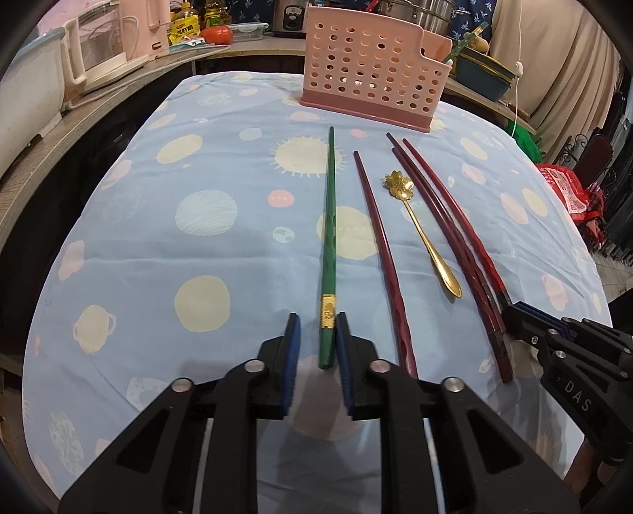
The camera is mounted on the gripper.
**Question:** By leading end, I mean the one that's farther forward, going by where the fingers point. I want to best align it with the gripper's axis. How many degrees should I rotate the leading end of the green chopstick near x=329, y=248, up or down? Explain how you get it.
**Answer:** Ends: upper x=331, y=127; lower x=325, y=370
Axis, lower to upper (right, down, forward): [0.05, -0.83, 0.56]
Fingers: [-0.01, -0.27, 0.96]
Result: turn it 41 degrees down

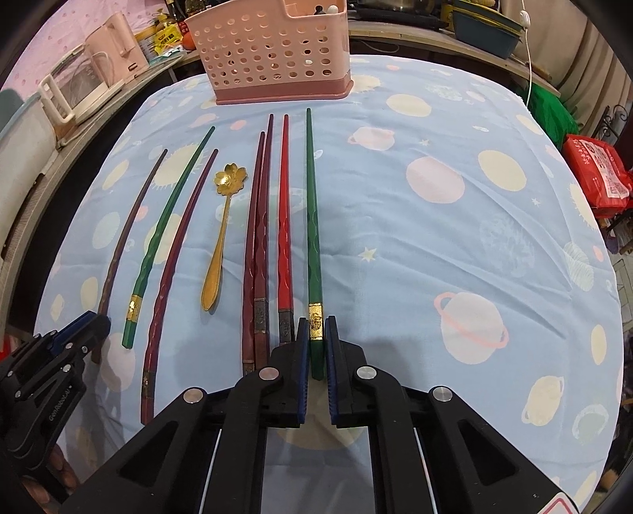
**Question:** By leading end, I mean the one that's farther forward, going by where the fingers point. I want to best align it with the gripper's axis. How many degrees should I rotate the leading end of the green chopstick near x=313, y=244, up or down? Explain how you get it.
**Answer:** Ends: upper x=308, y=108; lower x=318, y=380
Axis, lower to upper (right, down, forward): [-0.04, -0.87, 0.48]
Fingers: [0.01, -0.22, 0.98]
Result: turn it 48 degrees down

